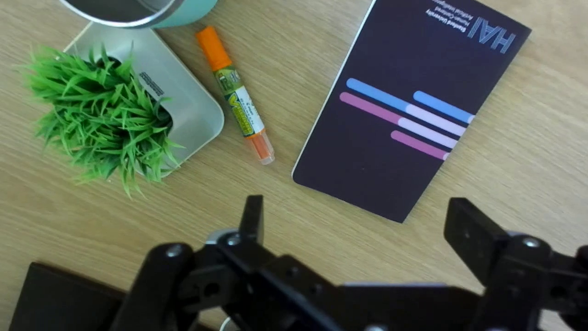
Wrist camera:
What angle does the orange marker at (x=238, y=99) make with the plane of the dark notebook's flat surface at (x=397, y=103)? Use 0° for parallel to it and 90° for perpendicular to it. 0 deg
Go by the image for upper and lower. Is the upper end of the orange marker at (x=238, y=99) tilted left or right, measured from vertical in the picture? Left
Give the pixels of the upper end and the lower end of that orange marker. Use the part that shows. (x=203, y=28) and (x=270, y=163)
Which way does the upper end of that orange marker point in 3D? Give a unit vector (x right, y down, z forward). (-0.40, -0.85, -0.34)
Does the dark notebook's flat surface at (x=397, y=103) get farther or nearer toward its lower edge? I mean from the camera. Farther
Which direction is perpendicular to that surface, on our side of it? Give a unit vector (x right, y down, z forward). (-0.04, 0.39, -0.92)
